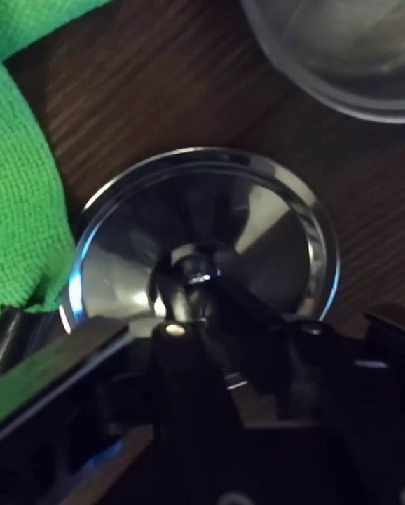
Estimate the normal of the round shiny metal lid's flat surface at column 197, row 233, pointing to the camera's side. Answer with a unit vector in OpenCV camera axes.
x=0.18, y=0.45, z=-0.88
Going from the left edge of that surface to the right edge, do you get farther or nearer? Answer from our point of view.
farther
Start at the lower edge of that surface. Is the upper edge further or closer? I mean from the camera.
closer
